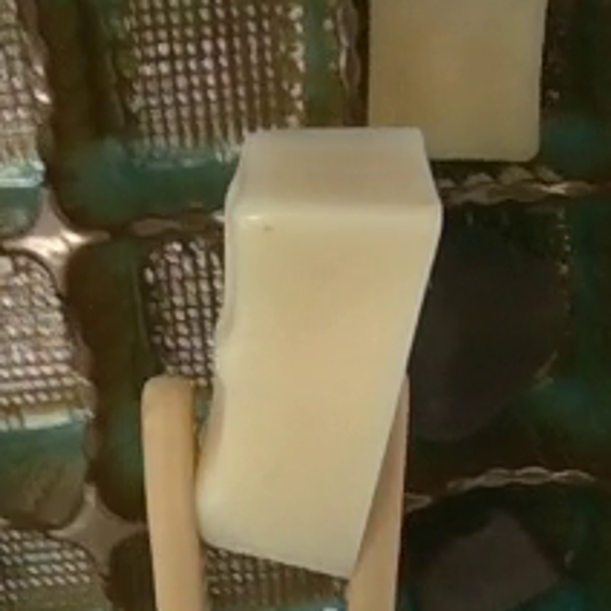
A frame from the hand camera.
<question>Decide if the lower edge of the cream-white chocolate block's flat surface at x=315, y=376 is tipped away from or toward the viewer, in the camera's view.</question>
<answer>Away from the viewer</answer>
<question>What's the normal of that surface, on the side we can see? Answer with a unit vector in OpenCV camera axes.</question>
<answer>x=0.00, y=0.42, z=-0.91</answer>
